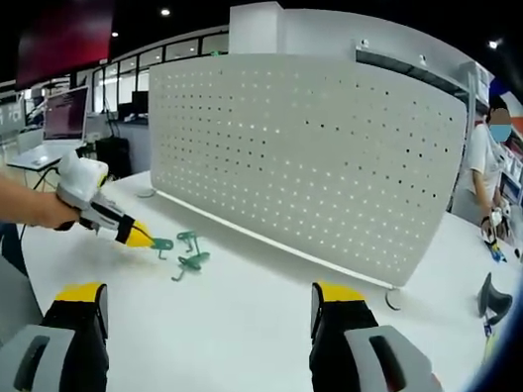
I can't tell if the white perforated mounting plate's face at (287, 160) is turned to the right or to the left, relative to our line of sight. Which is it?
left
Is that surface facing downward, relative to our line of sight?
yes
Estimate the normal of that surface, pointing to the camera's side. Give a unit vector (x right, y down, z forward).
(-0.42, 0.32, -0.85)
